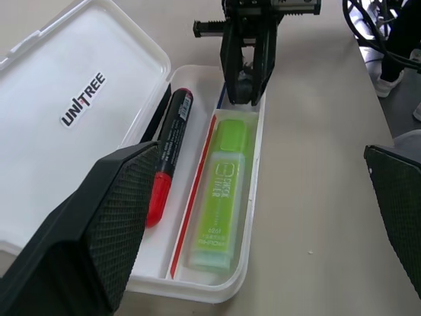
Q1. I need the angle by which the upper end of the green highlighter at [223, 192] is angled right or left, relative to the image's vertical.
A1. 9° right

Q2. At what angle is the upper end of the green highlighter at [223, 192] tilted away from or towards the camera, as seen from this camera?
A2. 34° away

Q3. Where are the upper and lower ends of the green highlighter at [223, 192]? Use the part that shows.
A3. [234, 119] and [210, 271]

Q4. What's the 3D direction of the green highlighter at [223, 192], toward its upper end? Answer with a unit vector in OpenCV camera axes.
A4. x=0.16, y=-0.78, z=0.61

